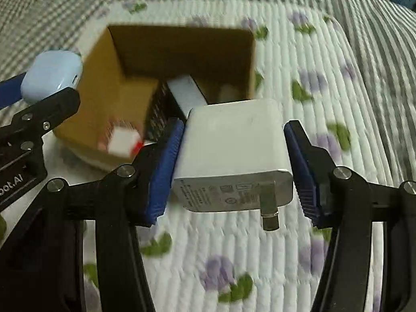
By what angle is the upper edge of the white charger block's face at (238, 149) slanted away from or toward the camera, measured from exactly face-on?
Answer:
away by 42°
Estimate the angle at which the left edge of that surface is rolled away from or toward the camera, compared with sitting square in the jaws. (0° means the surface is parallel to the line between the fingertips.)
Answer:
away by 7°
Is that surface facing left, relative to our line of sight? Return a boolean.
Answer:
true
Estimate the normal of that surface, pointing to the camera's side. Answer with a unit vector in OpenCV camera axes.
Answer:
(-0.19, -0.65, -0.74)
